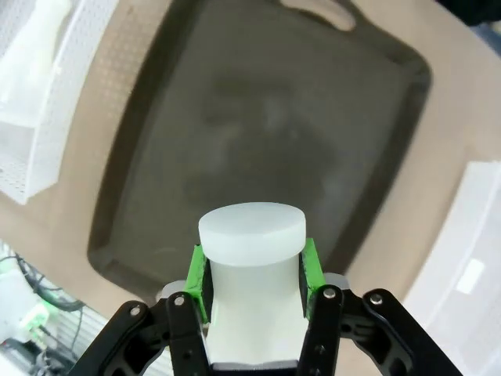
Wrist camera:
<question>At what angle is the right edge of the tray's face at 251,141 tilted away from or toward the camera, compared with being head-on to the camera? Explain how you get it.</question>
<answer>Normal (right, down, forward): [-0.06, 0.20, -0.98]
Result: toward by 3°</answer>
